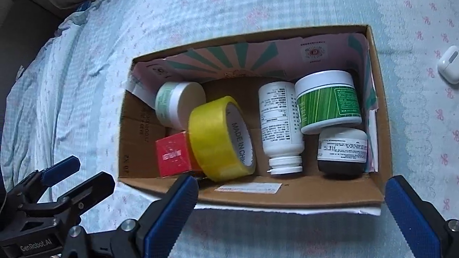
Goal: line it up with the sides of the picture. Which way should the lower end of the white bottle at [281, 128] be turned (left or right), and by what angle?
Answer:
turn it 9 deg left
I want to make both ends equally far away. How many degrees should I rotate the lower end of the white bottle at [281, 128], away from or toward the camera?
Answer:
turn it 7 deg away from the camera
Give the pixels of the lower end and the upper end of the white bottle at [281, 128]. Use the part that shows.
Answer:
[288, 174] and [274, 82]
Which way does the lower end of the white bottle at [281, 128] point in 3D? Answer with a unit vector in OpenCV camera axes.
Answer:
x=0.12, y=0.98, z=-0.15
